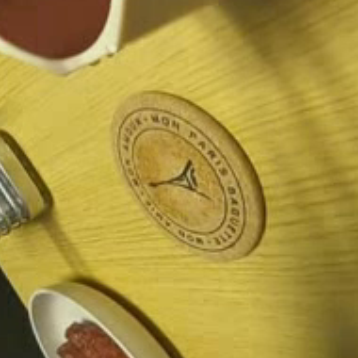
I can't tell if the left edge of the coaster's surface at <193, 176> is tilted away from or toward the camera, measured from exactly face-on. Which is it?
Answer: Away
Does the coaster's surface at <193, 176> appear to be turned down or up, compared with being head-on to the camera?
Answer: Down
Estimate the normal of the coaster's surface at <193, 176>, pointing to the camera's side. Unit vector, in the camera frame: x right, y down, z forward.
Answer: x=-0.71, y=0.45, z=-0.54
